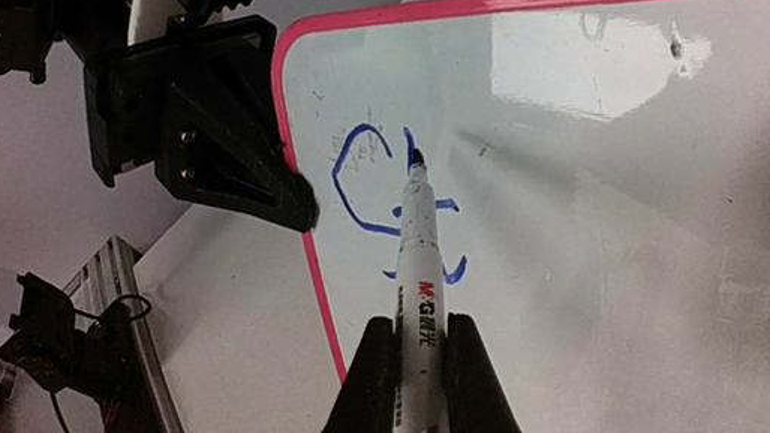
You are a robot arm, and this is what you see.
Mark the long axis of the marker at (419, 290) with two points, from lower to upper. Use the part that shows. (420, 432) and (419, 149)
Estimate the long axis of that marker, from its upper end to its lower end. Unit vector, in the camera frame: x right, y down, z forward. x=-0.06, y=0.68, z=-0.73
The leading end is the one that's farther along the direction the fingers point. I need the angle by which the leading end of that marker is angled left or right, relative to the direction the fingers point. 0 degrees
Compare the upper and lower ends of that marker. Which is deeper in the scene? The upper end
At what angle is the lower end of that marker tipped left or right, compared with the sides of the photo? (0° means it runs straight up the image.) 0 degrees
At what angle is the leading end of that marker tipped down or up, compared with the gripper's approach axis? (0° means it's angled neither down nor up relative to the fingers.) Up by 1 degree
